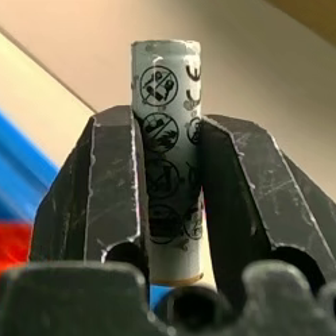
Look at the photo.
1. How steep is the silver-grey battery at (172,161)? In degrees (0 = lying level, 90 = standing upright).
37 degrees
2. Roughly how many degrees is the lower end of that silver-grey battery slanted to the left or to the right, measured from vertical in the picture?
2 degrees to the right
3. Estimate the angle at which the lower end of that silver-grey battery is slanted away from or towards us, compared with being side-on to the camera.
11 degrees away from us
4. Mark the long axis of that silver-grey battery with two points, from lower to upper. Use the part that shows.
(176,285) and (169,41)
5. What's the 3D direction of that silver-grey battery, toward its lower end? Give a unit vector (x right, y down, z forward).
[0.03, 0.98, 0.19]
